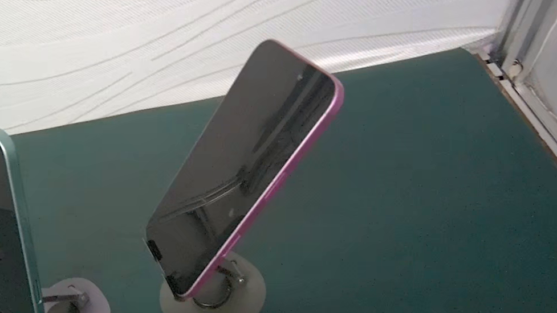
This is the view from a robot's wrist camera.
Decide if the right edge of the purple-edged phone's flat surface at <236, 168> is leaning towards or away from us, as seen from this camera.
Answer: Towards us.
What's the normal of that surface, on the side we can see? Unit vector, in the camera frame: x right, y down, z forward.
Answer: (-0.56, -0.29, -0.78)
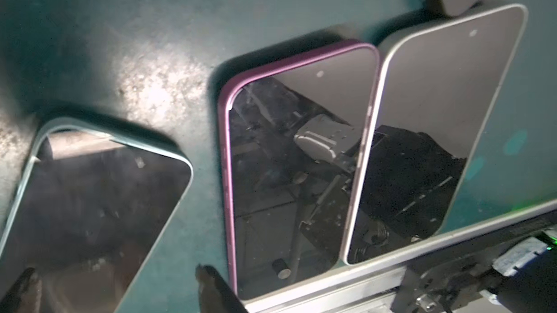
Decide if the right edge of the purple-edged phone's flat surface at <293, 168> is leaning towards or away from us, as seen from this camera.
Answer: Away from us.
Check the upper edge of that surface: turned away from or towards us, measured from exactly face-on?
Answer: Towards us.
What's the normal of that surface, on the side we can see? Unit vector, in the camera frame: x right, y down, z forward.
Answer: (0.56, 0.53, -0.64)
